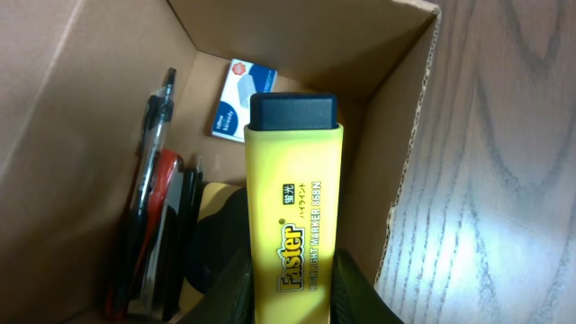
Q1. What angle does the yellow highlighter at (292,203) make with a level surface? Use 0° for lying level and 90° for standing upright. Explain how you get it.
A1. Ends: upper (291,93); lower (294,323)
Axis, lower to upper (right, down, forward): [-0.01, -0.96, -0.28]
Up: [0.01, -0.14, -0.99]
Result: 25 degrees

